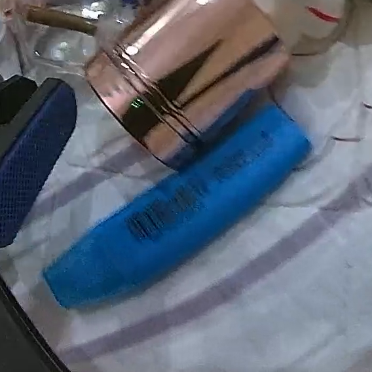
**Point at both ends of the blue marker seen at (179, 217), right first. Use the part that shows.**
(296, 122) and (55, 298)

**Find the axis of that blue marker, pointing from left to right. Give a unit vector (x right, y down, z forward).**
[0.77, -0.63, -0.11]

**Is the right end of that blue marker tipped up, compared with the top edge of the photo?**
yes

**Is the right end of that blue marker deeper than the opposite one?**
no

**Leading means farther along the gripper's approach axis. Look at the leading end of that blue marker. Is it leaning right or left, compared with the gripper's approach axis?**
right

